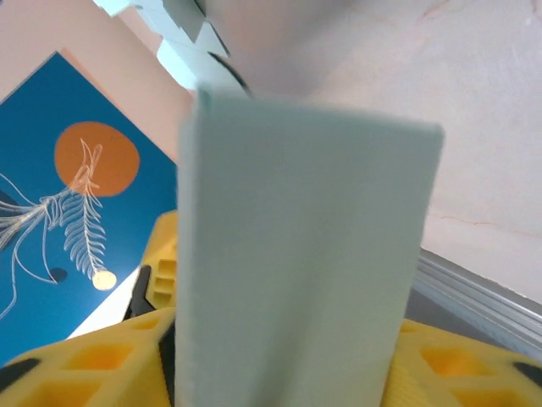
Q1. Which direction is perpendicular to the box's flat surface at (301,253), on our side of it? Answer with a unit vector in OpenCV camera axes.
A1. (0.20, 0.25, -0.95)

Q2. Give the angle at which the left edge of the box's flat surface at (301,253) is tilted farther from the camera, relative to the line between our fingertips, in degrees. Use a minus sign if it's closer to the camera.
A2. -12

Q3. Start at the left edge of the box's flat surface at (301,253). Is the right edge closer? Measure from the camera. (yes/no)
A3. no

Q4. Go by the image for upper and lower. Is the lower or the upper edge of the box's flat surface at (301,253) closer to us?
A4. upper

